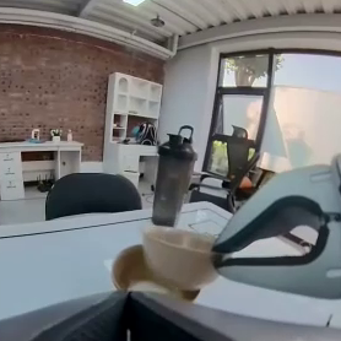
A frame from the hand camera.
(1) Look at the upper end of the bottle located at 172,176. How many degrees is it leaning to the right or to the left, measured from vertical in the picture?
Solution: 11° right
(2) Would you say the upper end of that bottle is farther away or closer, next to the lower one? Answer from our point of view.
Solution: closer
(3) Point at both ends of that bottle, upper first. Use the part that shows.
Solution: 181,124 and 162,226
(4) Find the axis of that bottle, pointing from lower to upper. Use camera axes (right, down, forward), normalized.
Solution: x=0.17, y=-0.97, z=-0.18
